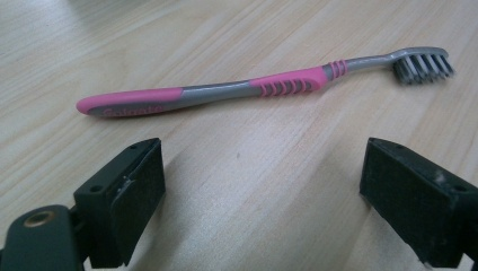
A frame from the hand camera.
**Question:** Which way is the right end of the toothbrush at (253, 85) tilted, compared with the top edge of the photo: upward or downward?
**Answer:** Up.

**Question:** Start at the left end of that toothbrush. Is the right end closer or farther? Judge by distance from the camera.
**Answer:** Farther.

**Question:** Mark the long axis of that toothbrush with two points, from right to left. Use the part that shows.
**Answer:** (454, 50) and (79, 116)

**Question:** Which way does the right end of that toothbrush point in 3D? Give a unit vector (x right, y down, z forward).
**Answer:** (0.97, -0.19, 0.11)

